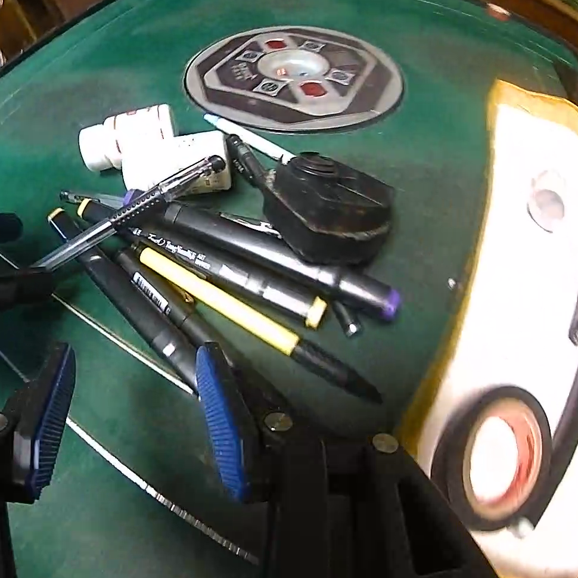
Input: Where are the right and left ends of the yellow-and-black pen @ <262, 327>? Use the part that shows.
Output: <382, 400> and <140, 252>
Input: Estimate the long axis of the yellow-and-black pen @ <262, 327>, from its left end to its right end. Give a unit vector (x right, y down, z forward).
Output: [0.87, 0.48, -0.12]
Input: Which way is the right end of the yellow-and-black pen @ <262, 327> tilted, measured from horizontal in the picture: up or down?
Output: Down
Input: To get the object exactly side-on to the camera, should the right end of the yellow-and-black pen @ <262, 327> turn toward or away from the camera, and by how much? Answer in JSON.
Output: {"turn": "away", "degrees": 9}
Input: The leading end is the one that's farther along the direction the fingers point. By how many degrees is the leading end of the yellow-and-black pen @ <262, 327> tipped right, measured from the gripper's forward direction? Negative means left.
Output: -50
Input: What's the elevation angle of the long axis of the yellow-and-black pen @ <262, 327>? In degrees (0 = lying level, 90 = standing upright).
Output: 5 deg
